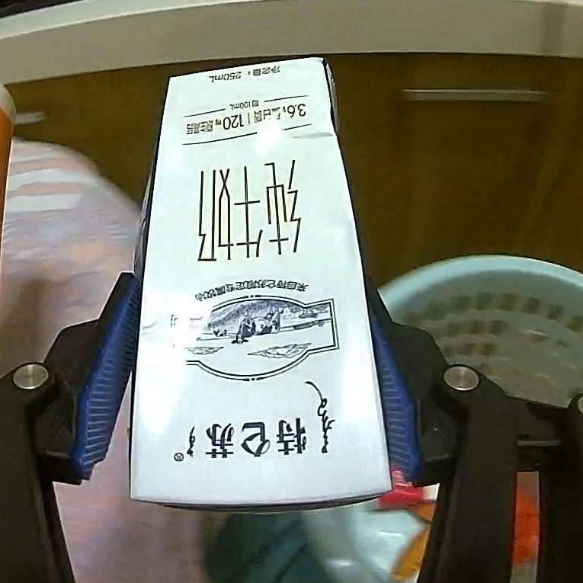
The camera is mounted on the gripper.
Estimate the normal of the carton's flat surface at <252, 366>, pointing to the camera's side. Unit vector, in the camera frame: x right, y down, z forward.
[-0.08, -0.48, -0.87]
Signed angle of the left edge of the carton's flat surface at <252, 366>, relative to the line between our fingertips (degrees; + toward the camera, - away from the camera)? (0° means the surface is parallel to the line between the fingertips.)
-9
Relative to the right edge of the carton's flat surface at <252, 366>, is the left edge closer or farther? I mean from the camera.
farther
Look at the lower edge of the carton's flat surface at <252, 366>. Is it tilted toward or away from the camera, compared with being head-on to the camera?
toward the camera
